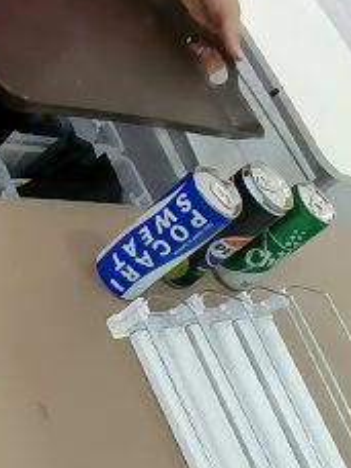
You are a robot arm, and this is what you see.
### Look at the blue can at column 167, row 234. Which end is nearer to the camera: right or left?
right

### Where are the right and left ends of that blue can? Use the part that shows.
column 228, row 182 and column 106, row 287

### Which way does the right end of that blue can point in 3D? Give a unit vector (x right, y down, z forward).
(0.67, -0.58, -0.46)

